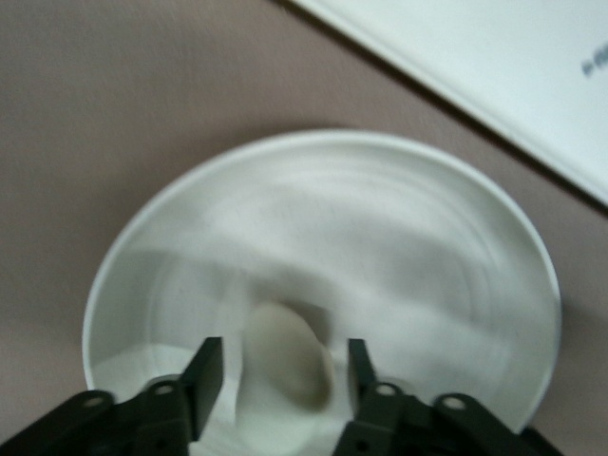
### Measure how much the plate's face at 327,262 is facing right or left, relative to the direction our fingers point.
4 degrees right

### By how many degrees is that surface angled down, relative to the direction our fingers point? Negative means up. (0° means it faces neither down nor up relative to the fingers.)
16

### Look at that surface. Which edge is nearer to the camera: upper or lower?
Upper

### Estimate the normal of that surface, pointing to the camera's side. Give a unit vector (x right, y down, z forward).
x=0.07, y=0.35, z=-0.93

